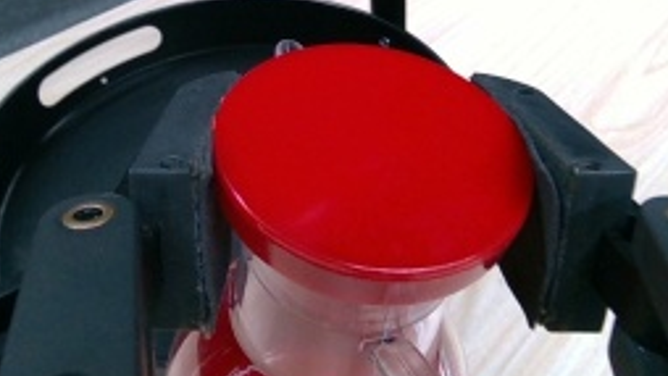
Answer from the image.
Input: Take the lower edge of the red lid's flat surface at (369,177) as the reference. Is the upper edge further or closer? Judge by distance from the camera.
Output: Further
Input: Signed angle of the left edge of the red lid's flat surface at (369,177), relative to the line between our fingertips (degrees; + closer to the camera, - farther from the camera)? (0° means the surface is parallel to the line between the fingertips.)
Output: 4
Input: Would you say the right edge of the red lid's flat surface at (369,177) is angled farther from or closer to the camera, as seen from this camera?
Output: Farther
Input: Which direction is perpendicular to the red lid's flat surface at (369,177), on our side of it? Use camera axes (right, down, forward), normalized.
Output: (0.10, -0.64, -0.76)
